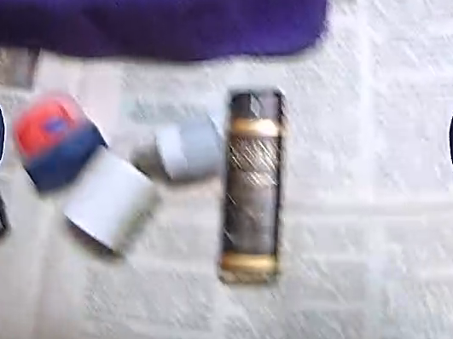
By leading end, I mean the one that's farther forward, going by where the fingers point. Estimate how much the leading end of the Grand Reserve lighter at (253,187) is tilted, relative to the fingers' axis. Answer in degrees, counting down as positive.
-38
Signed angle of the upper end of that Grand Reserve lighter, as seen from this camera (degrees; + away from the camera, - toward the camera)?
12
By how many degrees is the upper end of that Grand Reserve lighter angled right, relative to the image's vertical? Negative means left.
4
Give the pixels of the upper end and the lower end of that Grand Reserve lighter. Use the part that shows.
(260,89) and (246,284)
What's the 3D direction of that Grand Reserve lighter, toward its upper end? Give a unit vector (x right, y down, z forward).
(0.08, -0.97, 0.23)
